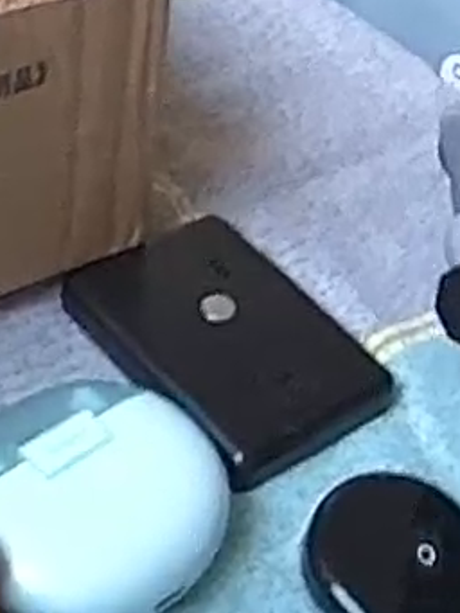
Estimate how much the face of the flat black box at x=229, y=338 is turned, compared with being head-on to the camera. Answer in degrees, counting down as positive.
-48
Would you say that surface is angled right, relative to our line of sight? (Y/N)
Y
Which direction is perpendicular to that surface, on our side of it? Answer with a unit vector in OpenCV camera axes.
(0.18, -0.74, -0.65)
